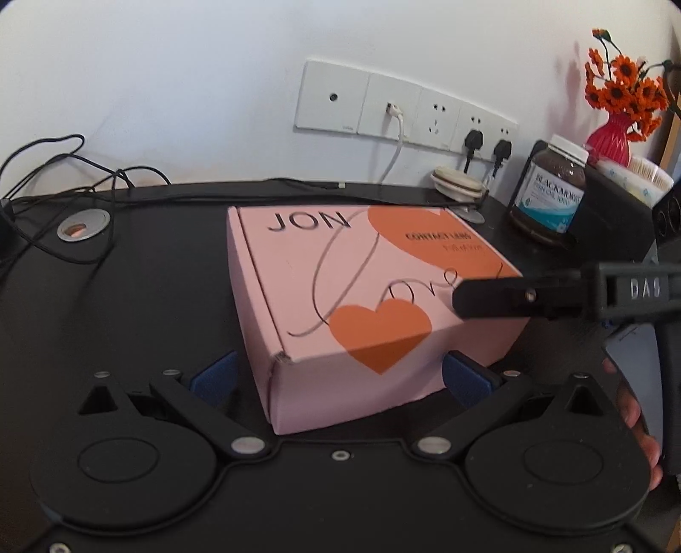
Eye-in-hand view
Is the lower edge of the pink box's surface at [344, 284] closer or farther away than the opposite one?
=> Closer
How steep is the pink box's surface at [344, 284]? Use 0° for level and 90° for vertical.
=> 2°
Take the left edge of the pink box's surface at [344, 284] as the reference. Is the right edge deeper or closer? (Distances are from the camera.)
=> Deeper
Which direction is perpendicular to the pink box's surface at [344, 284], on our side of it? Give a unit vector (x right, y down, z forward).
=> (0.22, -0.76, -0.61)
